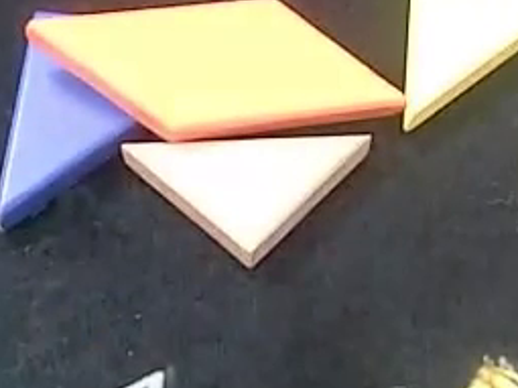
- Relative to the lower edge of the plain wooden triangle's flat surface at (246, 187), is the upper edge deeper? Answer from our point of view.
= yep
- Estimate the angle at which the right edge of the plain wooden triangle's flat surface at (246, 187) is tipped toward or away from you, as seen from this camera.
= 0 degrees
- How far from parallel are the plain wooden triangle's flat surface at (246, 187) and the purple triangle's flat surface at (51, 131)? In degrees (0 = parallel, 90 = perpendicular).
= 2 degrees
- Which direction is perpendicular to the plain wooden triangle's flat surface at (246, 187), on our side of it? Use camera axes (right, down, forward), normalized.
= (0.02, -0.41, -0.91)
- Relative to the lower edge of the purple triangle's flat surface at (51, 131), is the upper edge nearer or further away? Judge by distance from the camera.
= further away
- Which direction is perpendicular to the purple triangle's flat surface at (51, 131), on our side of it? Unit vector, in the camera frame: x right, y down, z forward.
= (0.00, -0.38, -0.93)
